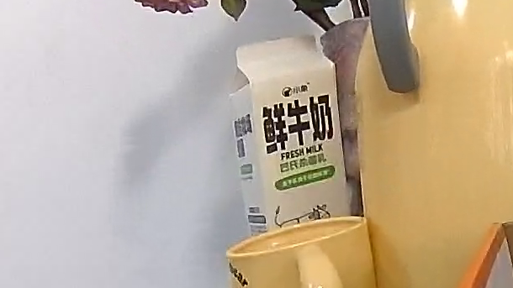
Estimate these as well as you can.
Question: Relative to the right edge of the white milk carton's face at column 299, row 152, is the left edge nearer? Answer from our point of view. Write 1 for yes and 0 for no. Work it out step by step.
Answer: Normal (right, down, forward): [0.22, -0.08, -0.97]
Result: 1

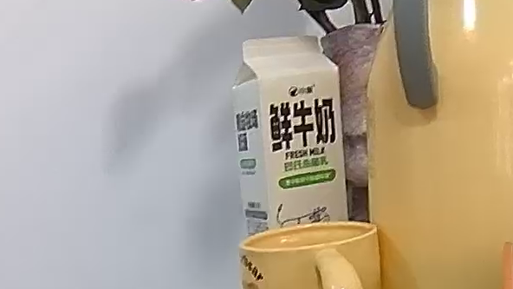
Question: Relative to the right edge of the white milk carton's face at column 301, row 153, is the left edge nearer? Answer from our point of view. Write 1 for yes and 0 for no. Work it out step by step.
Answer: Normal (right, down, forward): [0.31, -0.05, -0.95]
Result: 1

